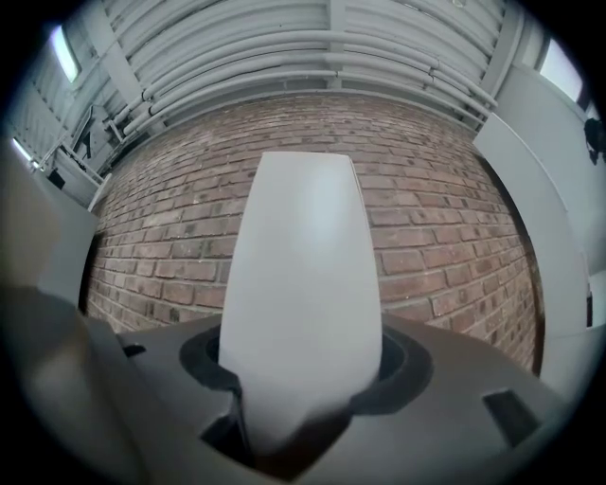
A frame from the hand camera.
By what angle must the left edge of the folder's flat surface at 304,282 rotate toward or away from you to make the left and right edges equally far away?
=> turn it away from me by 3°
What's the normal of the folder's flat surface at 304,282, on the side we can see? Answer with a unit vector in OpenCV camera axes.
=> [0.05, -0.36, -0.93]
